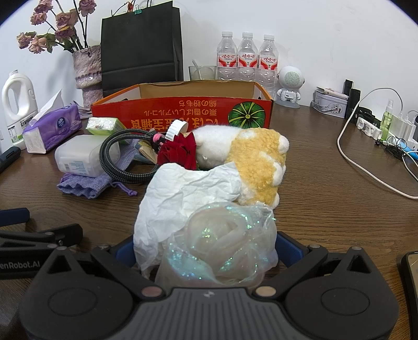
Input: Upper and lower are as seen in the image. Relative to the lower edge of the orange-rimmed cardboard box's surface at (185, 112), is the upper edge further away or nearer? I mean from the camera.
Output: nearer
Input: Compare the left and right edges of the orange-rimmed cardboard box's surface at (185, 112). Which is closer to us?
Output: the right edge
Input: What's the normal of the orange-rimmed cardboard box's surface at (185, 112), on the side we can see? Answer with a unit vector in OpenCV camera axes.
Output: (-0.10, 0.59, -0.80)
